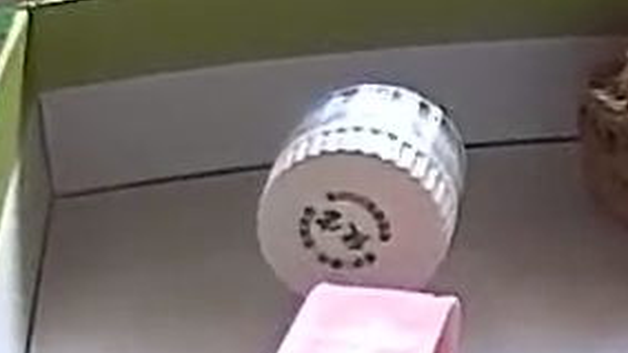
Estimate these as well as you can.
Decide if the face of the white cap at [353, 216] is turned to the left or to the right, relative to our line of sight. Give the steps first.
Normal (right, down, forward): x=-0.23, y=0.49, z=-0.84
Result: left
